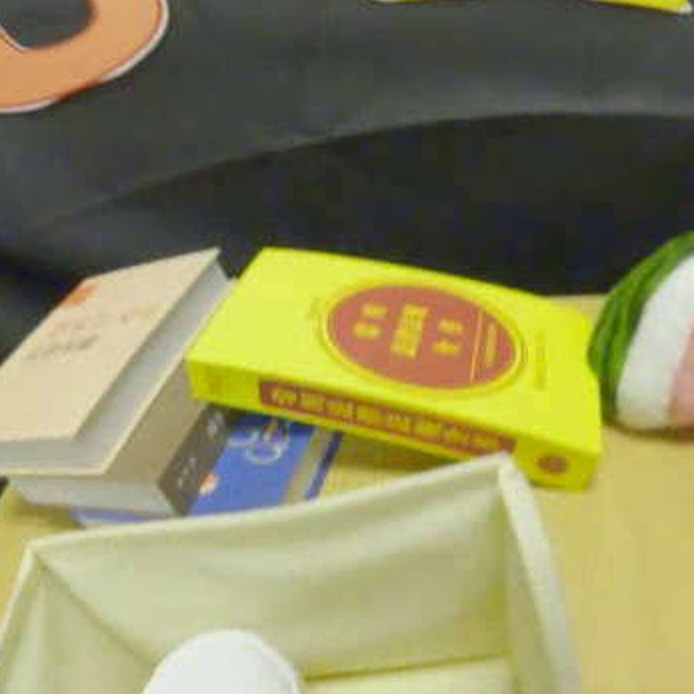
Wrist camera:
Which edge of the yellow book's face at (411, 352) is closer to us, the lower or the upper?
lower

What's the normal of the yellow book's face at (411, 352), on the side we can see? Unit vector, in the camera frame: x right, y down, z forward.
[0.01, -0.75, -0.66]

